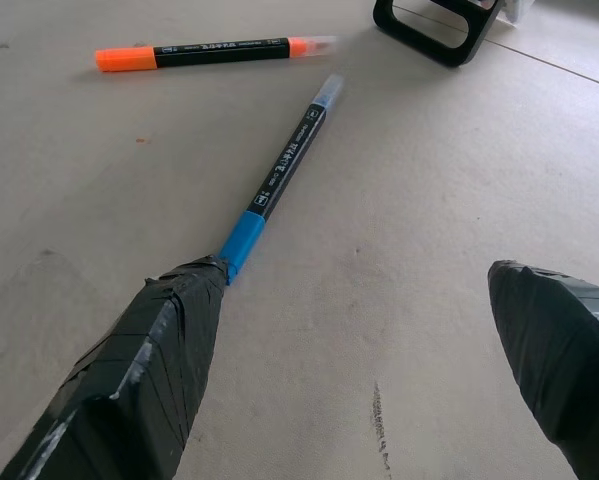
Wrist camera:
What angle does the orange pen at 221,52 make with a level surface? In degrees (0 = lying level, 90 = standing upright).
2 deg
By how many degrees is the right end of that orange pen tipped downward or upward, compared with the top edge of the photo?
4 deg upward
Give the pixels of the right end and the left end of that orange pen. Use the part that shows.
335,44 and 96,62
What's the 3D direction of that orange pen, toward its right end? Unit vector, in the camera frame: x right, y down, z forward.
x=0.95, y=-0.20, z=0.23
